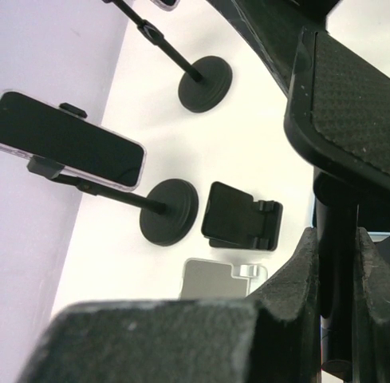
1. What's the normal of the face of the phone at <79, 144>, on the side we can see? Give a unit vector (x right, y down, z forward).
x=0.51, y=-0.39, z=-0.76
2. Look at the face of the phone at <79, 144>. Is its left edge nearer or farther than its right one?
nearer
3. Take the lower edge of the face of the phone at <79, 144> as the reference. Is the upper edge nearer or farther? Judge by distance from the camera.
farther
